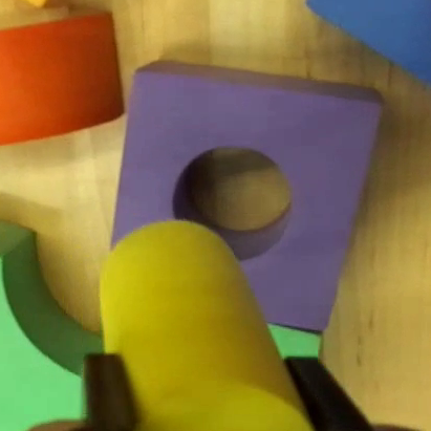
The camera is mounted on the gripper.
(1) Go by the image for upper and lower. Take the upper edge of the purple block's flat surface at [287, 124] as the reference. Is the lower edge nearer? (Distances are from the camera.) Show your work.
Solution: Normal (right, down, forward): x=-0.13, y=0.27, z=-0.95
Result: no
